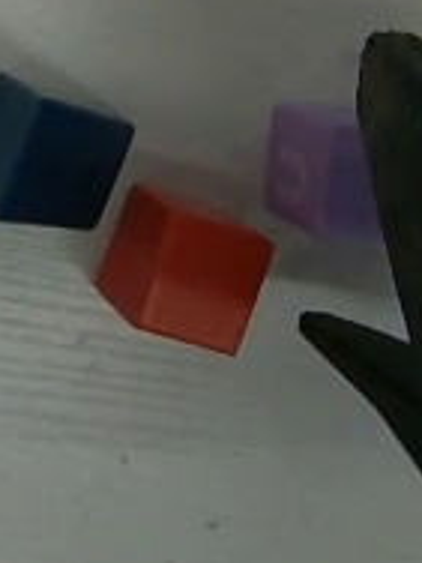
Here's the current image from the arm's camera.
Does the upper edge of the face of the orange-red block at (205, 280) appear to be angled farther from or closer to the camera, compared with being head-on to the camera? Closer to the camera
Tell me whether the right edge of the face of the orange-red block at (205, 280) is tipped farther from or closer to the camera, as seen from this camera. Farther from the camera
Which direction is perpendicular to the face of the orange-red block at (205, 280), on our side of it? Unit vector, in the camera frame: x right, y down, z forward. x=0.41, y=0.29, z=-0.87
